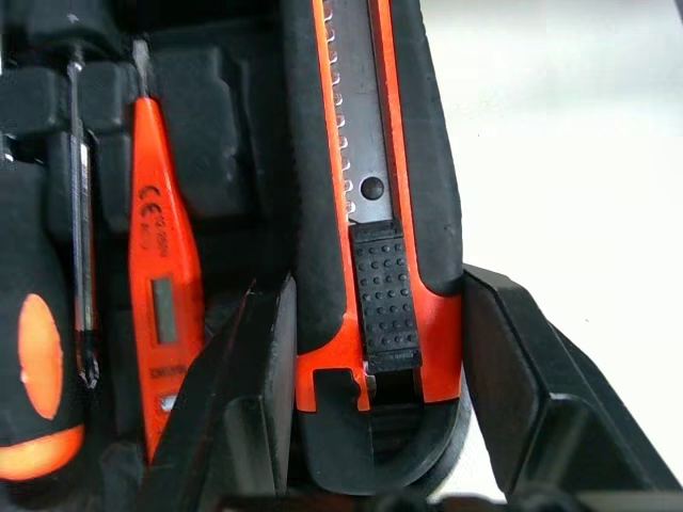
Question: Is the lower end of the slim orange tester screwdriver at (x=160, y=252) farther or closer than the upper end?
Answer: Closer.

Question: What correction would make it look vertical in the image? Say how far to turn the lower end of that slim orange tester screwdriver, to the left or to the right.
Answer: Turn it left by 4°.

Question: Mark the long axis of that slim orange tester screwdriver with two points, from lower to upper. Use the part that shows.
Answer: (x=174, y=456) and (x=147, y=41)

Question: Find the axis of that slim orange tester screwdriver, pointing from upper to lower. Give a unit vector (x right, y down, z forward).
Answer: (0.14, 0.98, -0.17)

